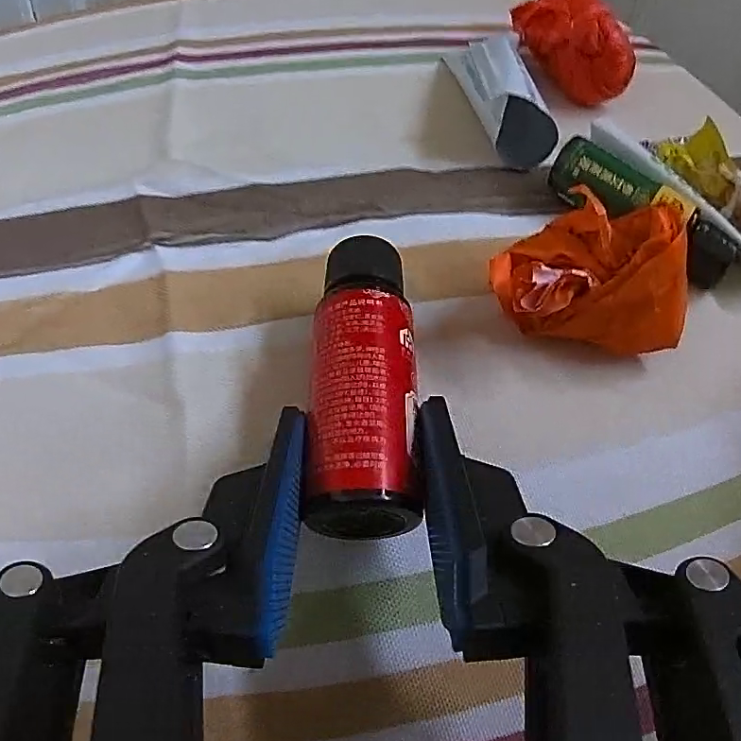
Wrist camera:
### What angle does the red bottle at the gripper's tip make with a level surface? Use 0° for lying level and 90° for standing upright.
1°

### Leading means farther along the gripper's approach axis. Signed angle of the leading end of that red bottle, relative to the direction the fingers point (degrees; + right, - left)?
0

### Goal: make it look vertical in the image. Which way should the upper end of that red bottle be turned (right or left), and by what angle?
0°

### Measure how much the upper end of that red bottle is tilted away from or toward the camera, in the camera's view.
34° away

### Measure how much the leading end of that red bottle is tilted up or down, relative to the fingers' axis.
32° up

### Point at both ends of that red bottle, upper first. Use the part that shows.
<364, 235> and <365, 540>

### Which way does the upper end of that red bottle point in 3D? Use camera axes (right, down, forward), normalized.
[-0.01, -0.83, 0.55]

